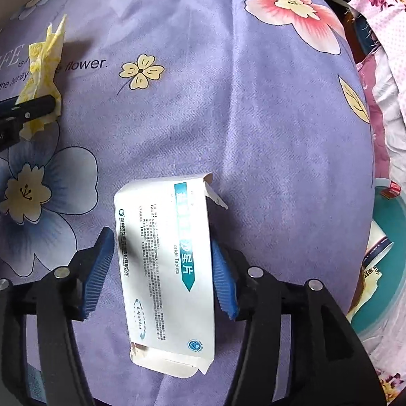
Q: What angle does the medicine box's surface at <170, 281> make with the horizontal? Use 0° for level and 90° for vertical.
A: 19°
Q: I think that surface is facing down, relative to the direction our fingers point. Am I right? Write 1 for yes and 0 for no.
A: 0
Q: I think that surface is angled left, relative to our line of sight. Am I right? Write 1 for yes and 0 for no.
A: 1
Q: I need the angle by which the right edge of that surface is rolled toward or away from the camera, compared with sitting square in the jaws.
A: 30° toward the camera
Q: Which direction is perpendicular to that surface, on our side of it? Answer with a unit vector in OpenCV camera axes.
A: (-0.31, 0.00, -0.95)
